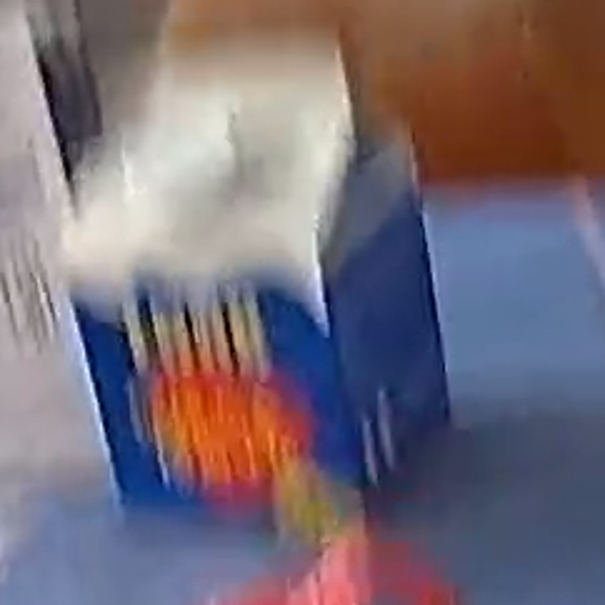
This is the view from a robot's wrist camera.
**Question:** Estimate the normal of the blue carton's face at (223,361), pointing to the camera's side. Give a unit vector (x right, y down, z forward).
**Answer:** (-0.36, 0.37, -0.86)

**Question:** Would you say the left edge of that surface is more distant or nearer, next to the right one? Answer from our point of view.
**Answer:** more distant

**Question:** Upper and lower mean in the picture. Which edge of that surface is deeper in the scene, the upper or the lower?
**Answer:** the lower edge

